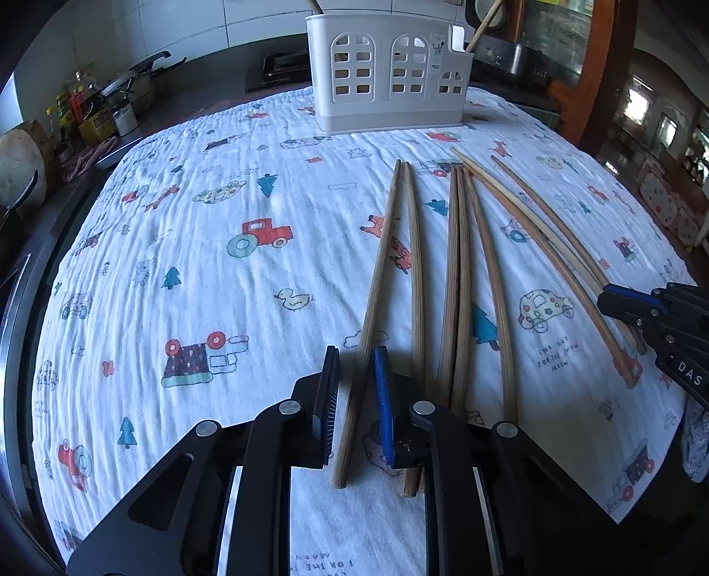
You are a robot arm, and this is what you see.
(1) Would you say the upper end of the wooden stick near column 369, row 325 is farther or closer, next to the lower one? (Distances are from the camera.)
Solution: Farther
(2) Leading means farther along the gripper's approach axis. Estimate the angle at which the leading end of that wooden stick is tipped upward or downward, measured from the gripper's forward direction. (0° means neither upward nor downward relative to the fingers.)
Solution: 41 degrees up
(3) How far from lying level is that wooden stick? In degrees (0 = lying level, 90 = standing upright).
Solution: 1 degree
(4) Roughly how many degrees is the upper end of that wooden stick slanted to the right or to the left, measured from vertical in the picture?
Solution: 11 degrees right
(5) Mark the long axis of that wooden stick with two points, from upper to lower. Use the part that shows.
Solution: column 398, row 159 and column 336, row 487
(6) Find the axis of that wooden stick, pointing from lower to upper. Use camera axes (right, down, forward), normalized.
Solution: [0.19, -0.82, 0.54]
